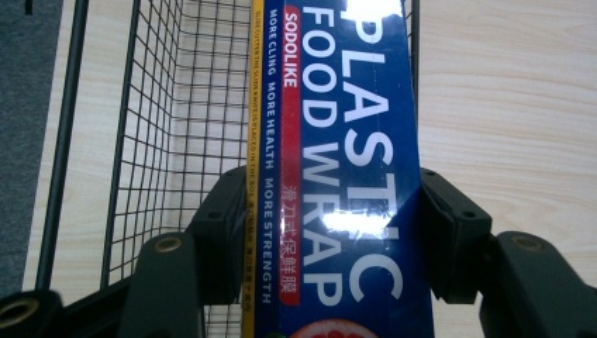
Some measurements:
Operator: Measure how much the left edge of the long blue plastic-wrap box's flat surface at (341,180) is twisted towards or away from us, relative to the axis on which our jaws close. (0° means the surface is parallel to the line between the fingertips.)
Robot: 6° towards
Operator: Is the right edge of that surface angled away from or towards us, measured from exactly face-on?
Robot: Away
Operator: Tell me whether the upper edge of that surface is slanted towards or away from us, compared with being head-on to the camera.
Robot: Away
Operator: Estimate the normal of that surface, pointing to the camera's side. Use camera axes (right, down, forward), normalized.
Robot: (0.10, -0.22, -0.97)
